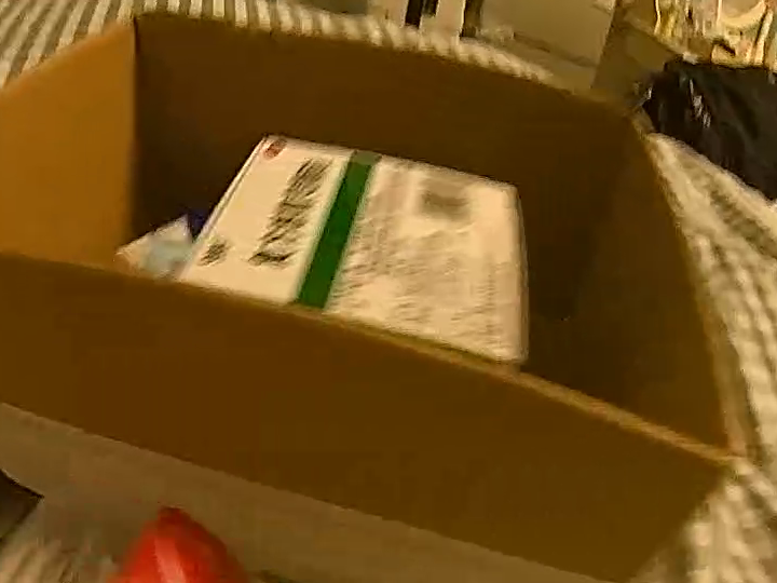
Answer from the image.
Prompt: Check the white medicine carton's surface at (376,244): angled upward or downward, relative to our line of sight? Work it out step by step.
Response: Normal (right, down, forward): x=0.17, y=-0.75, z=-0.64
Result: upward

